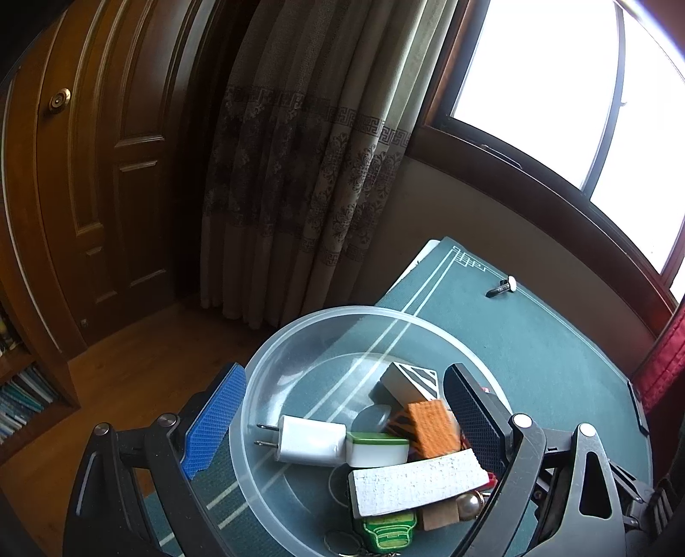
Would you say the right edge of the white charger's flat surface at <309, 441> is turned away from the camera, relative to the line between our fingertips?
yep
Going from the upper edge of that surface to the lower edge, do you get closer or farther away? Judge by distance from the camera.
closer
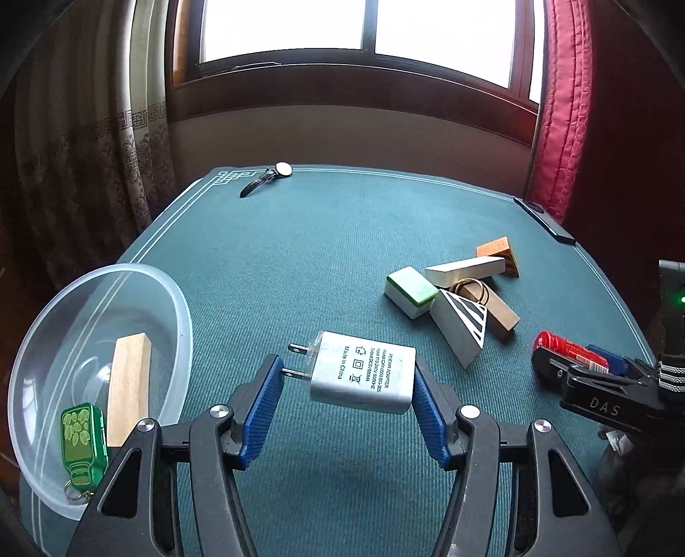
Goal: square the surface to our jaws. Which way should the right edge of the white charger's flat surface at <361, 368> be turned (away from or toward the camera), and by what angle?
turn it toward the camera by 3°
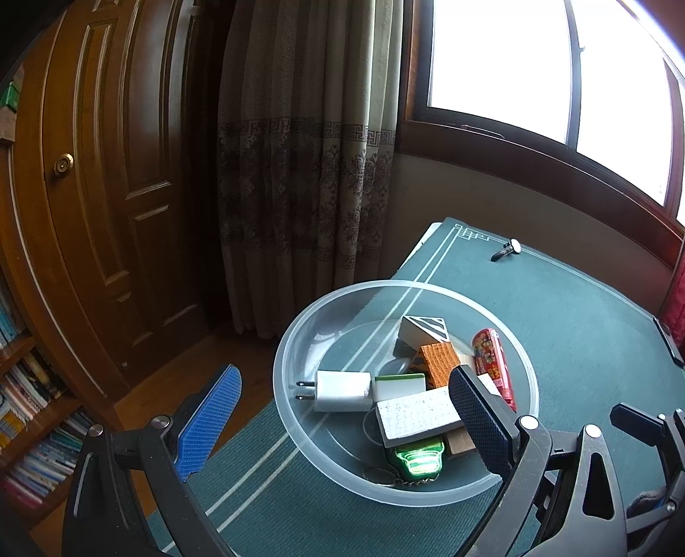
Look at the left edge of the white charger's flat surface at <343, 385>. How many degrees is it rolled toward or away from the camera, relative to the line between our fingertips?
toward the camera by 6°
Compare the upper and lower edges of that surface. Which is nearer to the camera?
the lower edge
